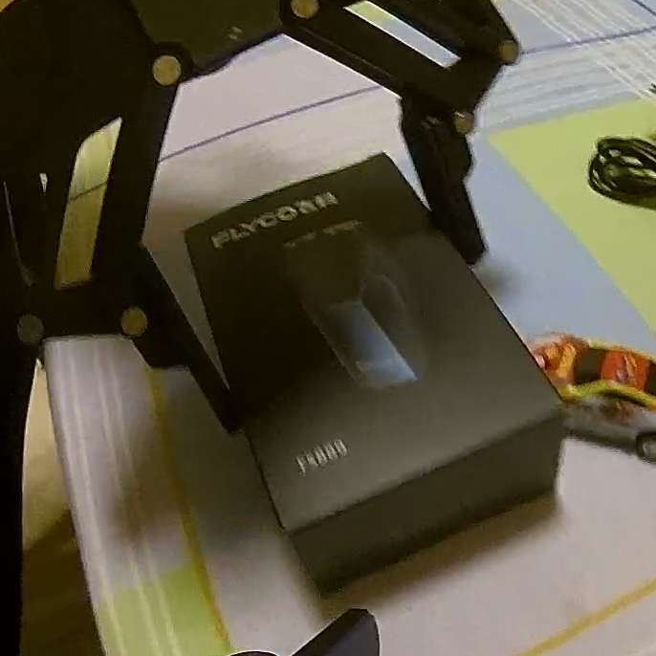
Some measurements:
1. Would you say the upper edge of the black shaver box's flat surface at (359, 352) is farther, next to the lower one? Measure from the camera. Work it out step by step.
Normal (right, down, forward): x=-0.19, y=-0.63, z=-0.75
Result: Yes.
